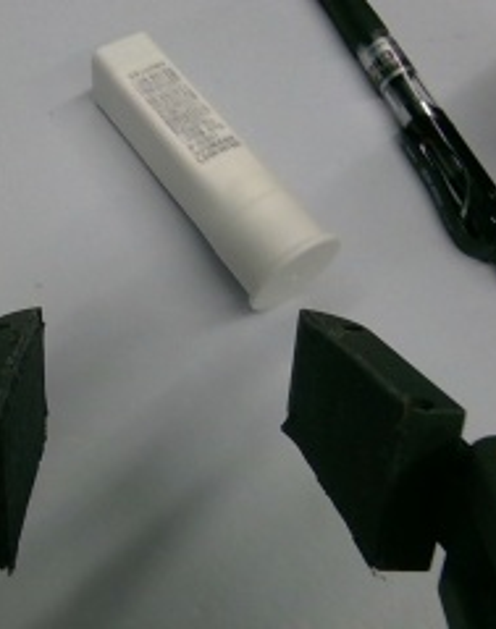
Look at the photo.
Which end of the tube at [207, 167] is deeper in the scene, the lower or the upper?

upper

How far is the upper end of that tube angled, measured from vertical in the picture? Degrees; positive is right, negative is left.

-40

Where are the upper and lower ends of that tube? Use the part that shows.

[103, 43] and [305, 286]

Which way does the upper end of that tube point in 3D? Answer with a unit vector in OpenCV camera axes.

(-0.56, -0.77, 0.30)

